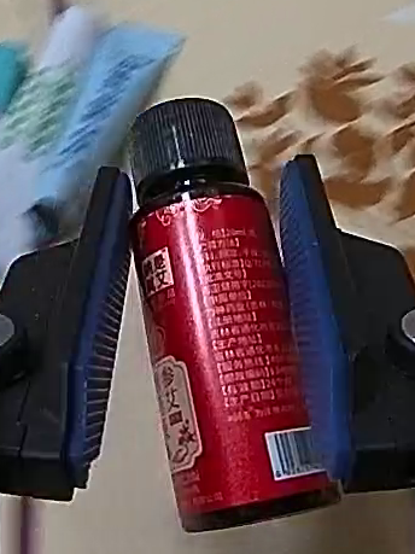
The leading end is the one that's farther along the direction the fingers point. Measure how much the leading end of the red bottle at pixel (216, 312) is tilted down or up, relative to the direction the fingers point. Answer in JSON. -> {"direction": "up", "degrees": 28}
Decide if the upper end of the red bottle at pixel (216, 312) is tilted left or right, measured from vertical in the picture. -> left
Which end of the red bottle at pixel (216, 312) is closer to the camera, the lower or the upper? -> lower
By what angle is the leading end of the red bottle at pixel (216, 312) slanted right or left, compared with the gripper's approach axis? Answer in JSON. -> {"direction": "left", "degrees": 9}
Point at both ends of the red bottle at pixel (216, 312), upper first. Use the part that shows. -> (180, 99) and (254, 522)
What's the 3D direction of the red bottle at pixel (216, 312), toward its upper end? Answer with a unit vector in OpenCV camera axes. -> [-0.15, -0.89, 0.43]
